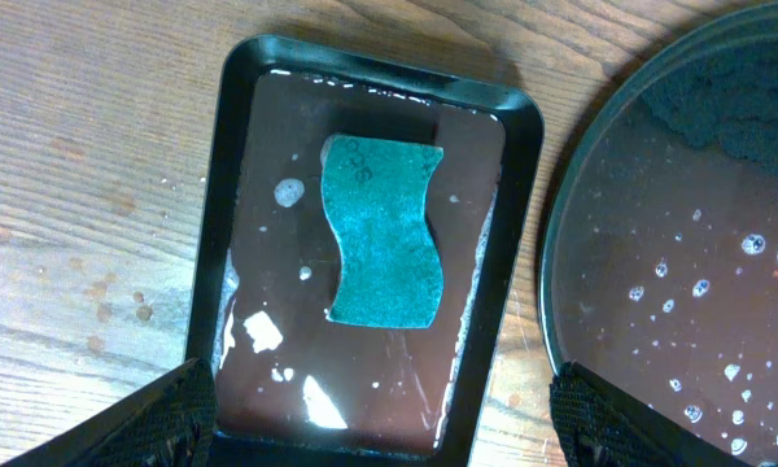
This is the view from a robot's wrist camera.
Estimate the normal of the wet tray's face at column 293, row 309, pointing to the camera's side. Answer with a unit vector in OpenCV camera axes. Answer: (0.10, 0.13, -0.99)
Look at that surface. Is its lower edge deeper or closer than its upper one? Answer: deeper
